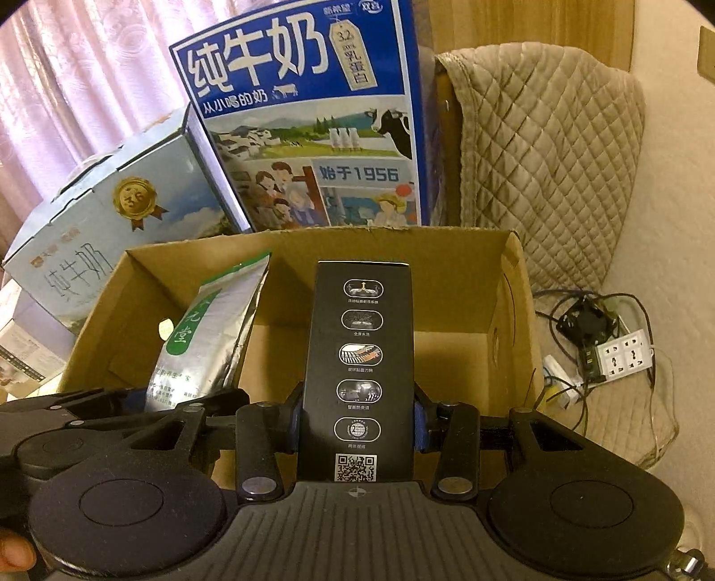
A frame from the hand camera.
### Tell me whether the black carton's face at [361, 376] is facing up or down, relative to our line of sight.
Up

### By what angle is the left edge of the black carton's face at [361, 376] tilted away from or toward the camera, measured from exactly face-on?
2° toward

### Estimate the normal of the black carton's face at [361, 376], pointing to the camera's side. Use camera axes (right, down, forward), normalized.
x=0.02, y=-0.46, z=-0.89

